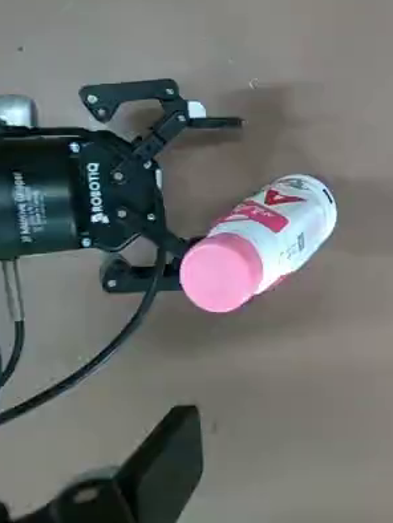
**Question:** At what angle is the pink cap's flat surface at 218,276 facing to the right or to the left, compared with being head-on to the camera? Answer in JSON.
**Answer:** {"direction": "left", "degrees": 17}

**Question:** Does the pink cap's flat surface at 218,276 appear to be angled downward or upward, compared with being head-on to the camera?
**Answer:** Down.

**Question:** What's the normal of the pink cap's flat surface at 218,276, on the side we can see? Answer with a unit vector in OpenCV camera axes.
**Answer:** [-0.32, 0.19, -0.93]

